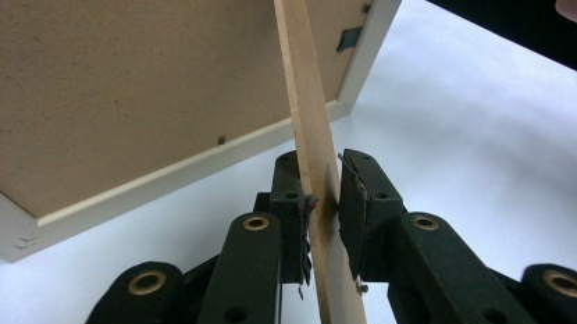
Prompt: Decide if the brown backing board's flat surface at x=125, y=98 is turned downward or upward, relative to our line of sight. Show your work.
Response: Normal (right, down, forward): x=0.56, y=0.69, z=-0.46
Result: Down.

